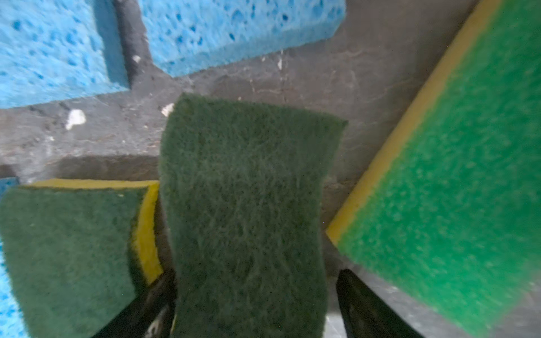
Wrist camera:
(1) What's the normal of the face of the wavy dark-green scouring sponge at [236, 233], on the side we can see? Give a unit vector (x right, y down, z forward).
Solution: [-0.02, 0.11, -0.99]
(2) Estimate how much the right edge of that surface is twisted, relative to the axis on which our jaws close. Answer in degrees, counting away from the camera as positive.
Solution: -5
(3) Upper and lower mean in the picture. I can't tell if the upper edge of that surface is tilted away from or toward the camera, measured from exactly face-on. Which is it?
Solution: Toward the camera
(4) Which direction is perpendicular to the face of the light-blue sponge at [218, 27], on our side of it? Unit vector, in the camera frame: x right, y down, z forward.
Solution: [-0.02, 0.18, -0.98]
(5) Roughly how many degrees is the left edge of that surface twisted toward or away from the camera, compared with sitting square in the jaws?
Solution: Away from the camera by 5°
